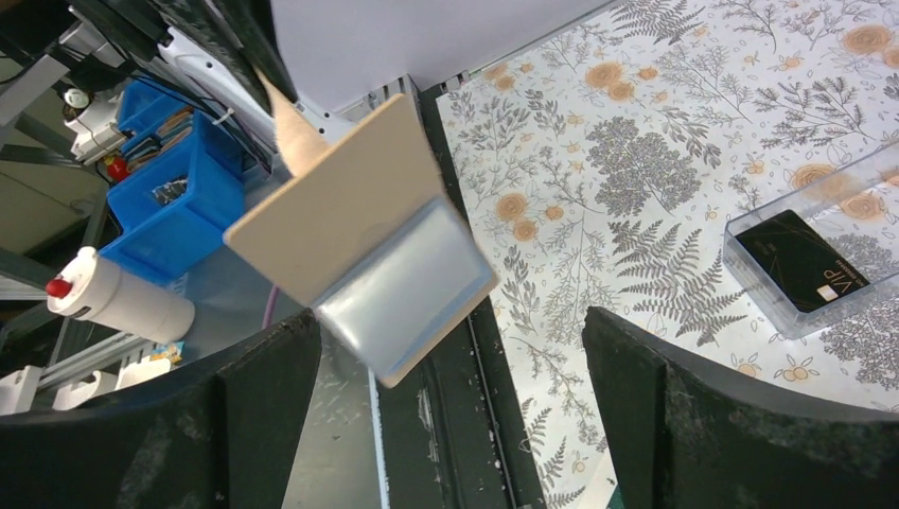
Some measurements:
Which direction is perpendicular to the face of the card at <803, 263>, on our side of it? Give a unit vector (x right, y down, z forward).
[-0.40, -0.48, -0.78]
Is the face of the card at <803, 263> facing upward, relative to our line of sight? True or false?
true
